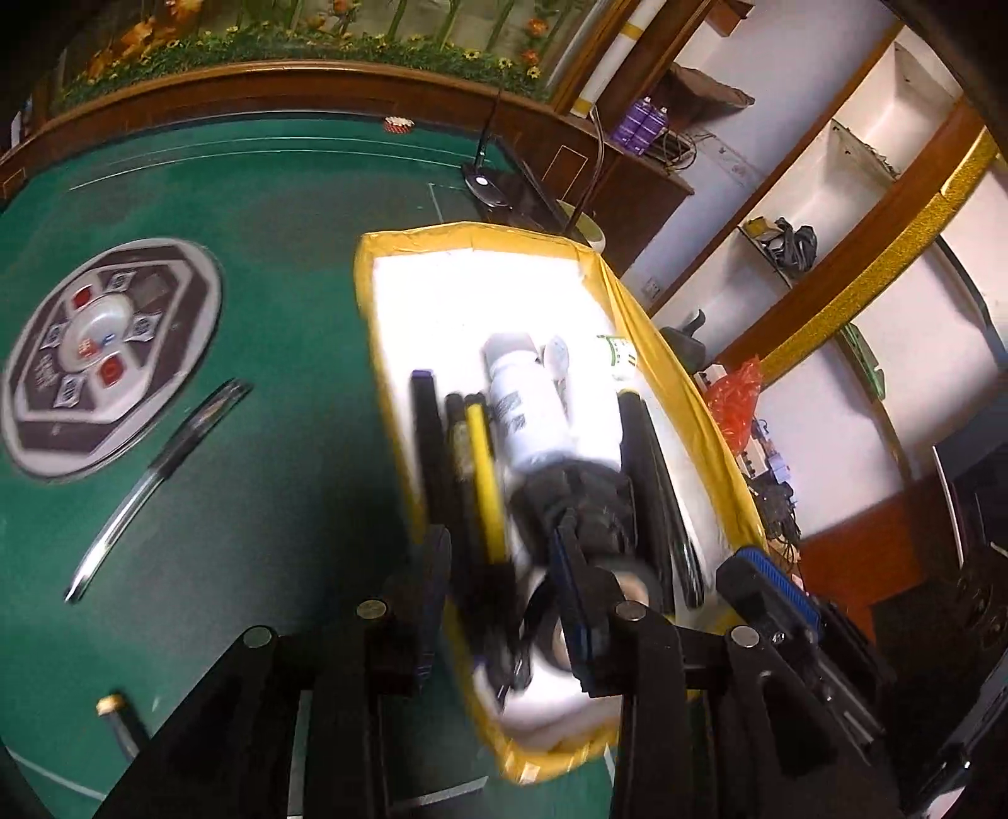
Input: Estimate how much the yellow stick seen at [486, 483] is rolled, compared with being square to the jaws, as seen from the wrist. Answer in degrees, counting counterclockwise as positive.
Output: 13
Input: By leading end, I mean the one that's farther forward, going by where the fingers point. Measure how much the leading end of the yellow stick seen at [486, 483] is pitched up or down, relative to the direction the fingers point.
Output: up by 47 deg
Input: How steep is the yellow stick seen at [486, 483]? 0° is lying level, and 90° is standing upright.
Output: 1 deg
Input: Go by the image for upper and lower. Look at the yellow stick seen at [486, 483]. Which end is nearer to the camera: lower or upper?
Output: the lower end
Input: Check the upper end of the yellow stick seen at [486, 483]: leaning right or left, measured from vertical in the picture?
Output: left
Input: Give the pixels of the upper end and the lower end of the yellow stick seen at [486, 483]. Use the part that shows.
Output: [473, 404] and [499, 563]
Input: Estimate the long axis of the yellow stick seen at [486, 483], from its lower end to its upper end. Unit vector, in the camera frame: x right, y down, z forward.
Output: (-0.17, -0.85, 0.50)
